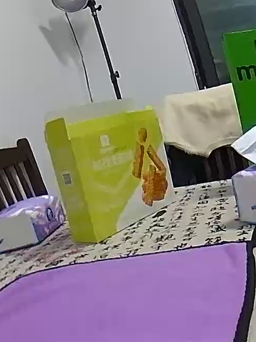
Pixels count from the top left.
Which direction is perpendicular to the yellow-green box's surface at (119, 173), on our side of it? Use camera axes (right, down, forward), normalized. [0.76, -0.09, -0.65]
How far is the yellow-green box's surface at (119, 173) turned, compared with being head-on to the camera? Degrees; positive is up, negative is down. 7
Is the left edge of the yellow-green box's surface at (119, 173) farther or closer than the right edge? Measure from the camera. closer
